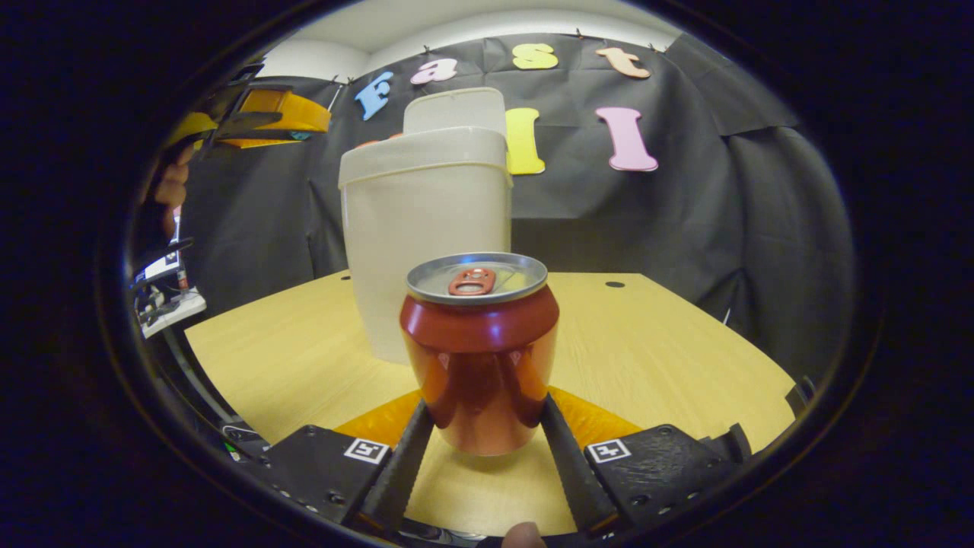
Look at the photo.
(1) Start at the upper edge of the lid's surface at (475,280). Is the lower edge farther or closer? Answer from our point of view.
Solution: closer
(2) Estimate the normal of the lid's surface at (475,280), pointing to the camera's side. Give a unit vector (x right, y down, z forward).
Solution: x=-0.05, y=-0.93, z=-0.37
